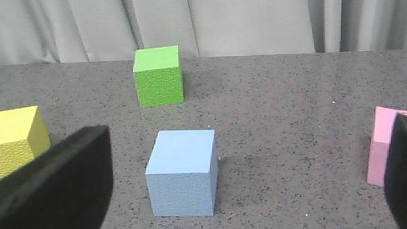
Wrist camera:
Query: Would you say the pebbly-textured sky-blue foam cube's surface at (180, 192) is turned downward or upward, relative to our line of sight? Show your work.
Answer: Normal (right, down, forward): x=-0.10, y=0.62, z=-0.78
Result: Down.
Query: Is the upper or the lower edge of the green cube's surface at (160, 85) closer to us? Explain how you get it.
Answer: Normal (right, down, forward): x=0.11, y=0.63, z=-0.77
Result: Upper.
